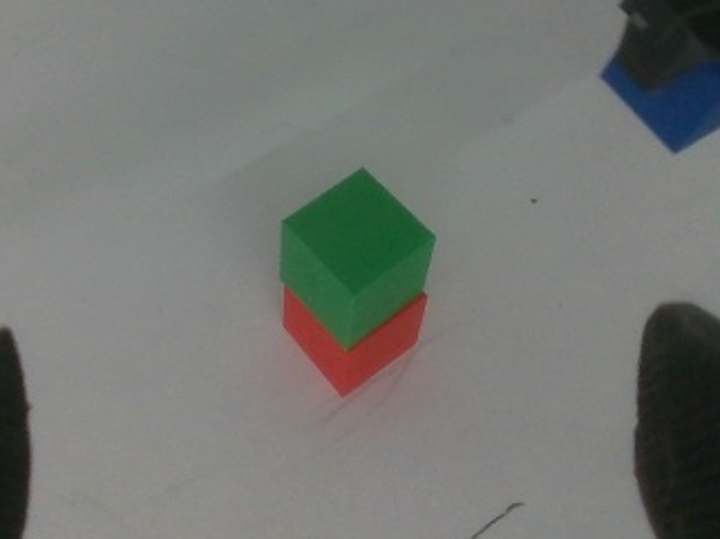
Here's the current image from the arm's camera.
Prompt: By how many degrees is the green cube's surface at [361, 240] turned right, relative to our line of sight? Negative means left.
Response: 6

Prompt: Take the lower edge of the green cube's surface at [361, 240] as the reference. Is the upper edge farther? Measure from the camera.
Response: yes

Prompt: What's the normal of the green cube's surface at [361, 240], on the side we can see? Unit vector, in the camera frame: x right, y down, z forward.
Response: (0.08, -0.50, -0.86)

